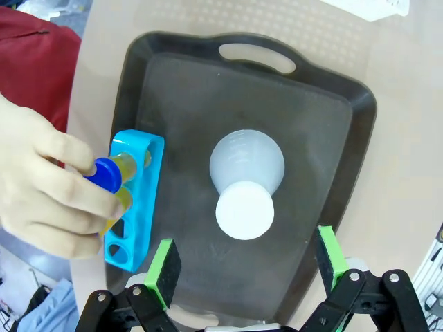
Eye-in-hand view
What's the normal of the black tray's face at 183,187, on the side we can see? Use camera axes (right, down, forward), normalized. [-0.11, 0.24, -0.97]
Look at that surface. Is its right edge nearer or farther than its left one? nearer
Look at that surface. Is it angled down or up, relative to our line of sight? down
